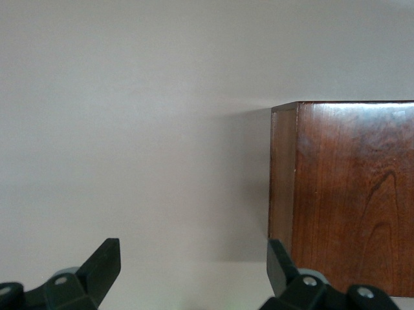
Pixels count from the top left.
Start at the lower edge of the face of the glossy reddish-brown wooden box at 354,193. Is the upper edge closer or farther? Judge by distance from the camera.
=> Closer.
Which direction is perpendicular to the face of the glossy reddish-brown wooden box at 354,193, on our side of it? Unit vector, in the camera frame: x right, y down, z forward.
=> x=-0.05, y=0.13, z=-0.99
